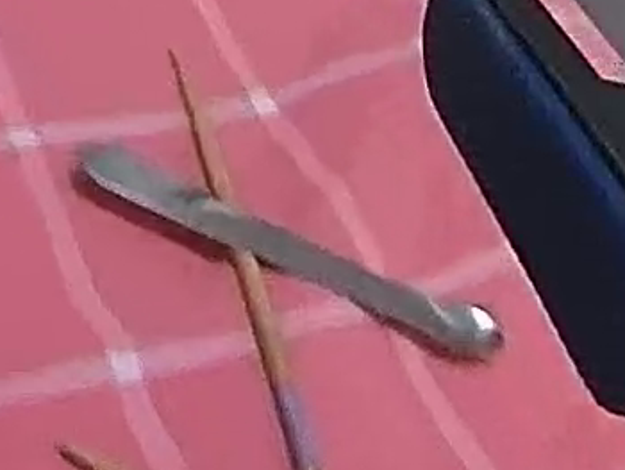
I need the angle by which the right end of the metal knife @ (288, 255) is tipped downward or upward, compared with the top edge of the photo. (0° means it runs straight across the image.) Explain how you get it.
Ends: right (500, 343); left (78, 154)
Result: downward by 24°
